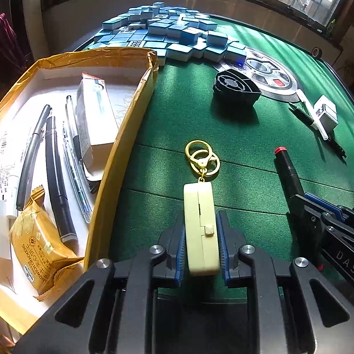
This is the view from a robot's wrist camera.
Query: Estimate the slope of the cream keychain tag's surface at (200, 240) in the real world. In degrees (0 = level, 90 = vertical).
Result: 13°
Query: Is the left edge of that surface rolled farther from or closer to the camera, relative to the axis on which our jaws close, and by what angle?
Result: farther from the camera by 3°
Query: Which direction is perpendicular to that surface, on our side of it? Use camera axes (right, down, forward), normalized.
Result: (-0.16, -0.40, -0.90)
